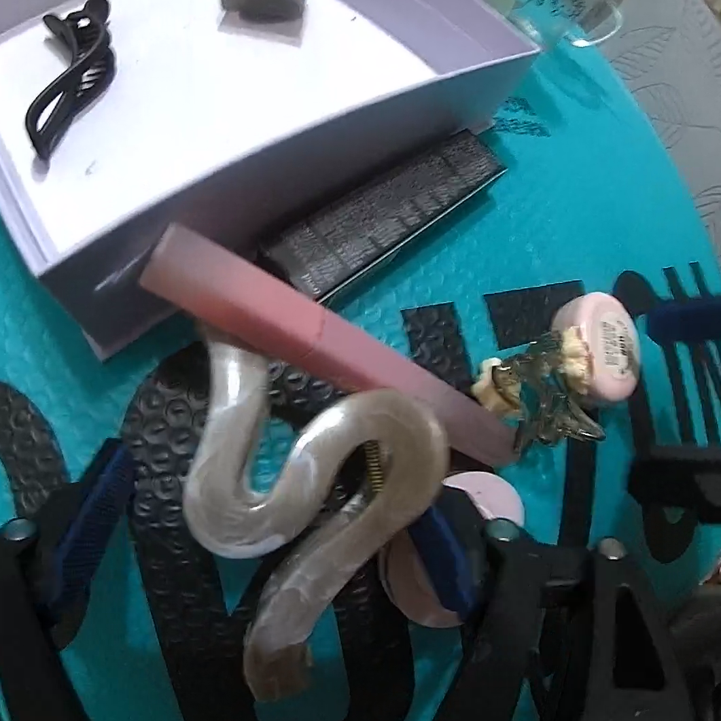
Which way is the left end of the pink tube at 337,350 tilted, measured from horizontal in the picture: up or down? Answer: up
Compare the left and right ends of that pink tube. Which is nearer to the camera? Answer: the left end
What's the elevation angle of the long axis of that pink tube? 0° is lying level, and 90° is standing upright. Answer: 18 degrees
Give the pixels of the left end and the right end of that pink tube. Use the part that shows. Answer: 150,255 and 521,448
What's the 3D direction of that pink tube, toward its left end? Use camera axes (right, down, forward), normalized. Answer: x=-0.76, y=-0.40, z=-0.52
